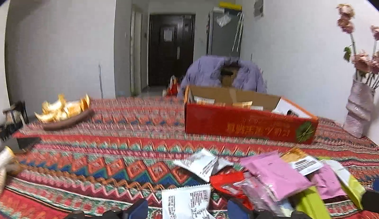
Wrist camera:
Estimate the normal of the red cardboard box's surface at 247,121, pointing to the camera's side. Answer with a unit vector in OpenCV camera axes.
[-0.02, 0.35, -0.94]
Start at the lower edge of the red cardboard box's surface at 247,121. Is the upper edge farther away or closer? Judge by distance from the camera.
closer
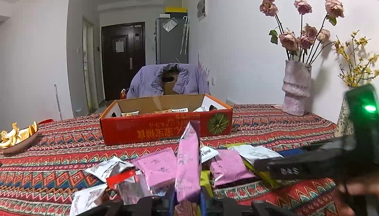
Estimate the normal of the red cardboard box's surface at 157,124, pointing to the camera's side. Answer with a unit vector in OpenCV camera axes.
[0.22, 0.28, -0.93]
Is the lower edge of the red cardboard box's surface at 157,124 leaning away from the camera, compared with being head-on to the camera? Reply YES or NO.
YES
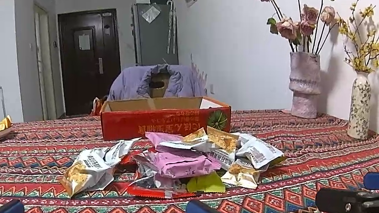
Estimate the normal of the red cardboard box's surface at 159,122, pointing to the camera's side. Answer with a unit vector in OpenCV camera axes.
[0.26, 0.21, -0.94]
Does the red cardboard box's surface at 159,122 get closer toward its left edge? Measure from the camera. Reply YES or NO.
YES
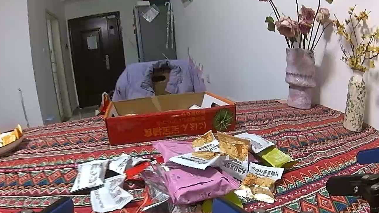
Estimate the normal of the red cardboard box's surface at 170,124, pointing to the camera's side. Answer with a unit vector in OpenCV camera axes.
[0.27, 0.26, -0.93]
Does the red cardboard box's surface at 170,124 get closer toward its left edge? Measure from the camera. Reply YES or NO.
YES
